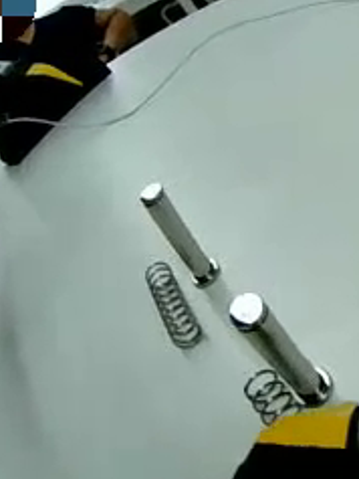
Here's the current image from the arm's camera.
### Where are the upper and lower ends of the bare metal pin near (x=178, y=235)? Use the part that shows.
(x=146, y=187) and (x=212, y=281)

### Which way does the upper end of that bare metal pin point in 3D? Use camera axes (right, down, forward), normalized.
(-0.50, -0.65, -0.57)

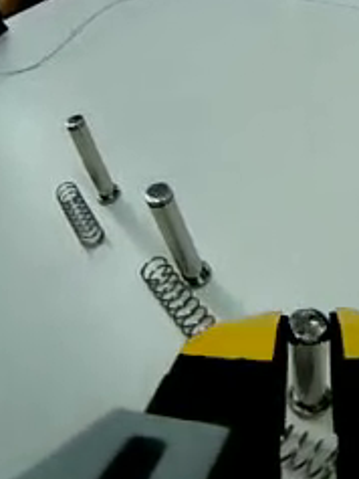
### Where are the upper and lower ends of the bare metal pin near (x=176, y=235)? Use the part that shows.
(x=153, y=184) and (x=200, y=285)

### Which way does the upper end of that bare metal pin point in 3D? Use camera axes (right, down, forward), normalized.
(-0.28, -0.63, -0.72)

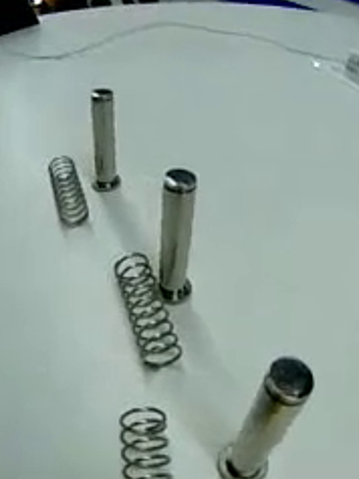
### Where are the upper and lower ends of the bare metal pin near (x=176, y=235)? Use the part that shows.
(x=181, y=168) and (x=171, y=302)

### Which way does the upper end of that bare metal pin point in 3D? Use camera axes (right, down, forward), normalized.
(0.06, -0.76, -0.65)

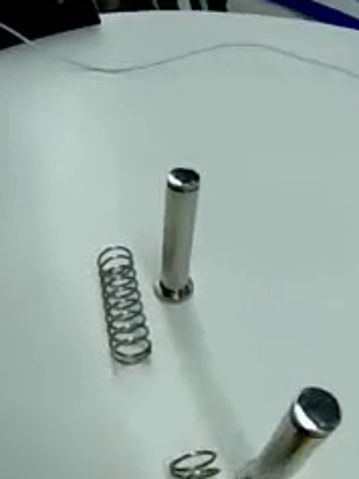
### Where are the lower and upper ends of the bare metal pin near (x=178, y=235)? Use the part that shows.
(x=174, y=302) and (x=183, y=168)

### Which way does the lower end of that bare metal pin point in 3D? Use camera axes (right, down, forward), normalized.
(-0.05, 0.74, 0.67)

